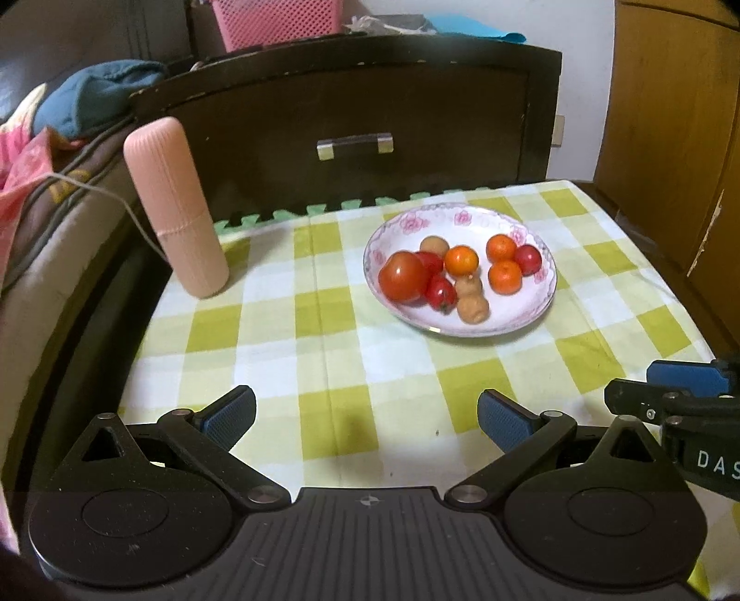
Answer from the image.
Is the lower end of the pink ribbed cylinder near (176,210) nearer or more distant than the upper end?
more distant
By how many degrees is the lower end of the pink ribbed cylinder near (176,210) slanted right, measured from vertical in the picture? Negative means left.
20
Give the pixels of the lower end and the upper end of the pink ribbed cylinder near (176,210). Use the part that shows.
(212,295) and (149,123)
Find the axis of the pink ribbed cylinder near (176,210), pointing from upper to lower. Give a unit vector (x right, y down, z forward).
(0.03, 0.70, 0.71)
